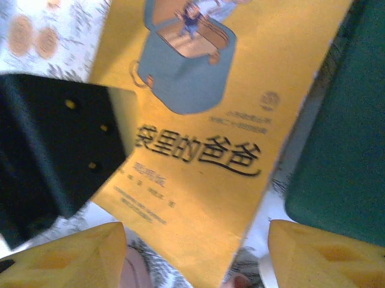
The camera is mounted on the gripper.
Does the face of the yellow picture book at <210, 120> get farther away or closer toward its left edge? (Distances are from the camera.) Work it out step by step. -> Normal (right, down, forward): [-0.46, -0.03, -0.89]
Result: farther away
